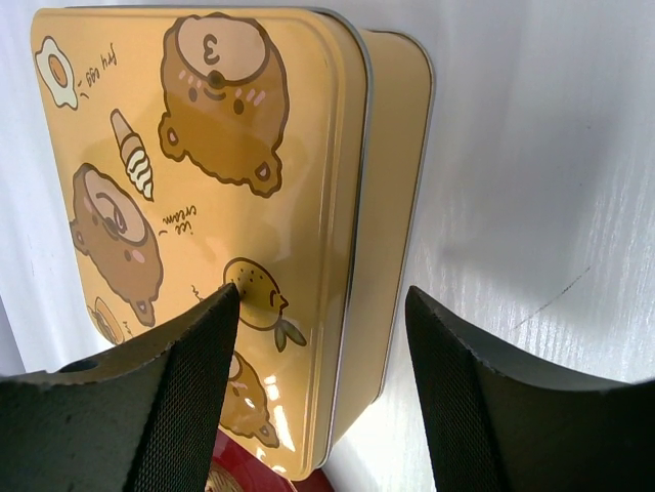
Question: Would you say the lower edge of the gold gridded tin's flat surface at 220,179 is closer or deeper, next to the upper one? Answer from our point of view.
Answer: Deeper.

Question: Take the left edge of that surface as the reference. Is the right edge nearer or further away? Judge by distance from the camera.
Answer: Nearer.

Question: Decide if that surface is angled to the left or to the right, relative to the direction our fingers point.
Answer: Left.

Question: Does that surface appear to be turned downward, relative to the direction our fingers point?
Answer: No.

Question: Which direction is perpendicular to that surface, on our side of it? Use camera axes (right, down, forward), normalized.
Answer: x=-0.58, y=0.29, z=-0.76

